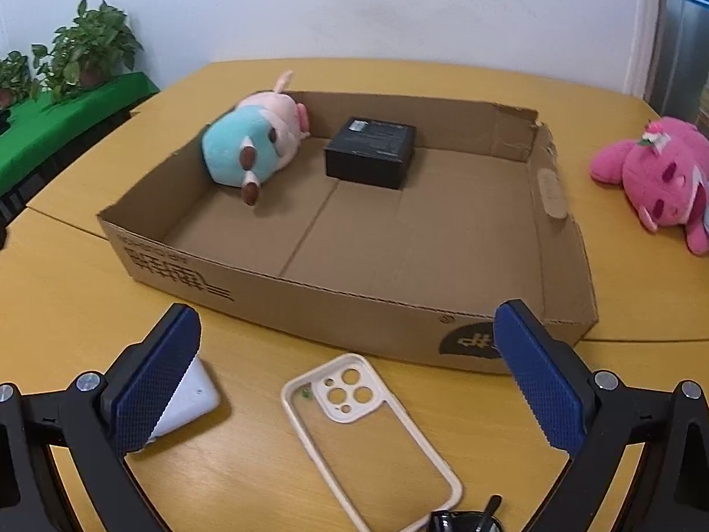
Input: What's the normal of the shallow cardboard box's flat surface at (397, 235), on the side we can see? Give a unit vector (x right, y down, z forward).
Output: x=-0.04, y=-0.65, z=-0.75
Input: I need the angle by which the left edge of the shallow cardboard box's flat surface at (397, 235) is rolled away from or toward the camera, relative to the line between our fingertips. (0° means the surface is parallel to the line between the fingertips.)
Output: 4° away from the camera.
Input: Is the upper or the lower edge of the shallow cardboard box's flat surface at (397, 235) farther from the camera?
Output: The upper edge.
